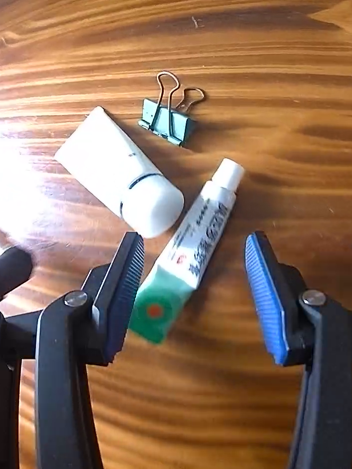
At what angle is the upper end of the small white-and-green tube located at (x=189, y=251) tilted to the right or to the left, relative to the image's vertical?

right by 28 degrees

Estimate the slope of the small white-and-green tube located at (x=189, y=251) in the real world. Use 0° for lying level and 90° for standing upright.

4 degrees

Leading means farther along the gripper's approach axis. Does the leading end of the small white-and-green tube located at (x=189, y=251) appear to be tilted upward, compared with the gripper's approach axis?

yes

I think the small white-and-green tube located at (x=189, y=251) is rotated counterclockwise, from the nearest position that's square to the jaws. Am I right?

no

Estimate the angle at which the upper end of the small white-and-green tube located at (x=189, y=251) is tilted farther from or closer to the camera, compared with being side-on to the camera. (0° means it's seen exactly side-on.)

farther by 3 degrees

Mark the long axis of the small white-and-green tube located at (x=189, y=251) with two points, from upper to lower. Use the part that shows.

(x=236, y=163) and (x=141, y=338)

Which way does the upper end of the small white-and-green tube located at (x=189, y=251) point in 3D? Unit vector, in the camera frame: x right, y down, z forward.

[0.48, -0.87, 0.08]

